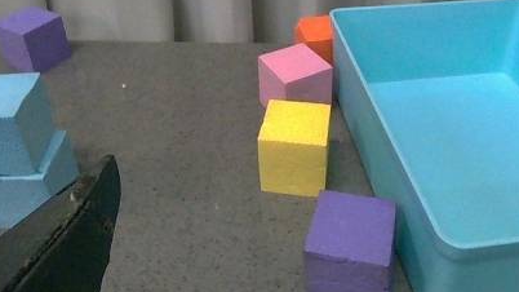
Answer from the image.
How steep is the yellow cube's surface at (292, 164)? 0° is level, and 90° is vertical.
90 degrees
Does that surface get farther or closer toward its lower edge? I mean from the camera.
Farther
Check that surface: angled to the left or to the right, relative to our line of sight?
Left
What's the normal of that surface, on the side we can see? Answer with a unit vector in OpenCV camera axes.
(-0.21, 0.65, -0.73)
